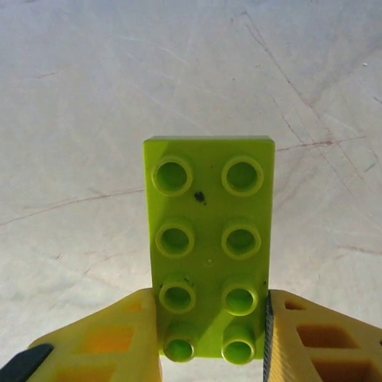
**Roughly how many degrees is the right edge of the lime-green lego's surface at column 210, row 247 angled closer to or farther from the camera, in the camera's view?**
3° closer to the camera

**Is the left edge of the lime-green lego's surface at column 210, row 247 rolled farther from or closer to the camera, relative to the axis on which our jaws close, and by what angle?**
2° farther from the camera

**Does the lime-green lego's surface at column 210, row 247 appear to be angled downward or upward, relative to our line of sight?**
downward

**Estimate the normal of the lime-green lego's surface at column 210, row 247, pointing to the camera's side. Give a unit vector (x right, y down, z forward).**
x=-0.11, y=0.21, z=-0.97

